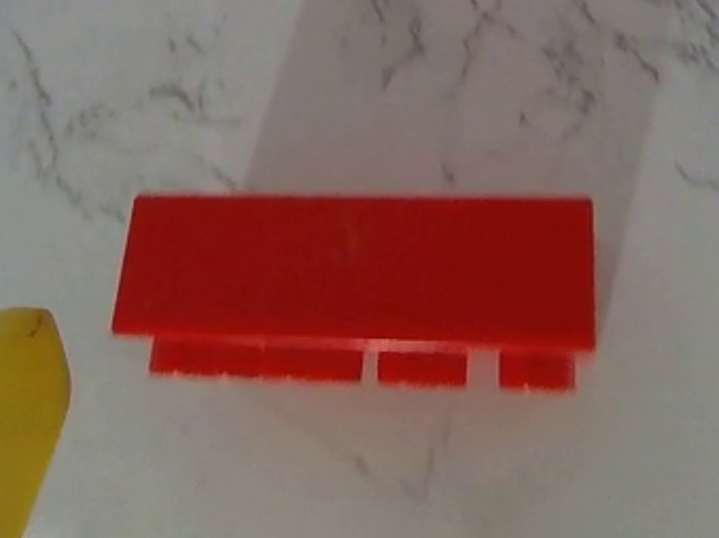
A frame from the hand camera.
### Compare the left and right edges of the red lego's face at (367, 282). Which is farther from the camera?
Left.

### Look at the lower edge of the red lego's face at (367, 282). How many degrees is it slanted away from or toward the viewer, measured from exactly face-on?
10° toward.

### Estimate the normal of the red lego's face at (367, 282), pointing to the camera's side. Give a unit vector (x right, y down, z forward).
x=-0.27, y=-0.18, z=-0.95

